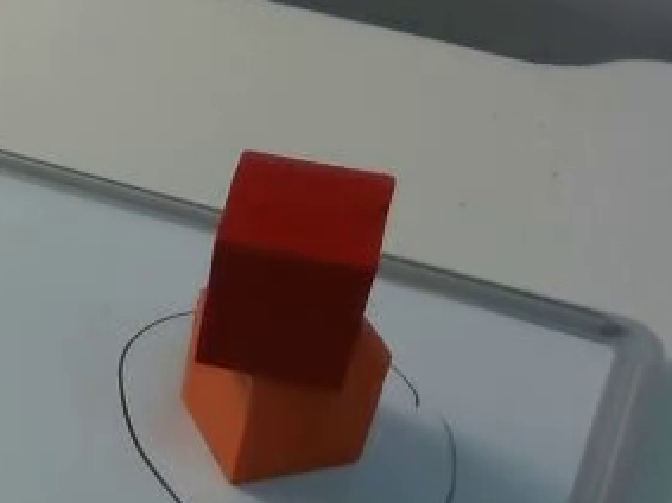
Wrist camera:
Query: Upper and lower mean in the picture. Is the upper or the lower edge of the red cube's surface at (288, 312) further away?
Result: The lower edge
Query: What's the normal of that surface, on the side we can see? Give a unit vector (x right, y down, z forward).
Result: (-0.15, 0.57, -0.81)
